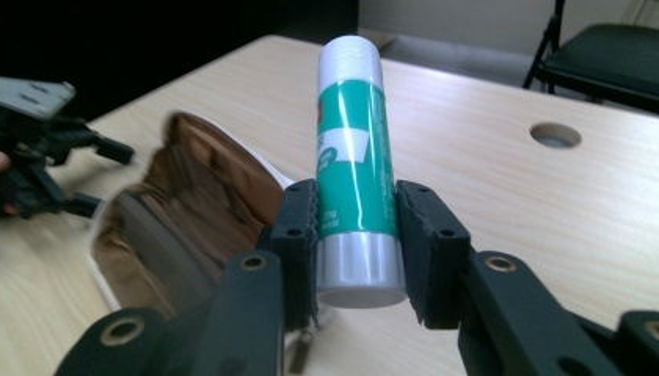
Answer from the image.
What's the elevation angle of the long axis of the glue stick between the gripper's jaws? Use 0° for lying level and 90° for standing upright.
15 degrees.
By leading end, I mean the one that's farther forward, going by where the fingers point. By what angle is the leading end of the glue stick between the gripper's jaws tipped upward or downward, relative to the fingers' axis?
41 degrees up.
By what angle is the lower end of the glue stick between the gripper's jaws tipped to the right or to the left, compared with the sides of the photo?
2 degrees right.
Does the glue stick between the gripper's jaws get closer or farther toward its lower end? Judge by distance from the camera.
Closer.
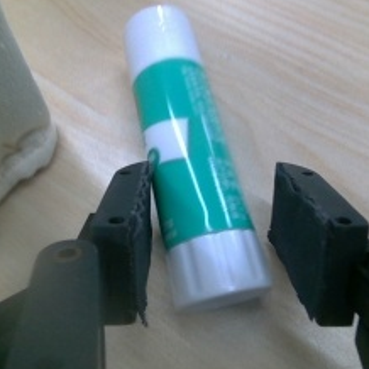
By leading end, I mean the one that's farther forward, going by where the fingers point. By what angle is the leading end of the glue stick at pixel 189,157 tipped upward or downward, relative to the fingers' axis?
45 degrees up.
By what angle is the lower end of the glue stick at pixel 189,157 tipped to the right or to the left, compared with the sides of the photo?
13 degrees right.
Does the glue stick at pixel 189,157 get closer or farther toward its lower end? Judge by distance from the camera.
Closer.
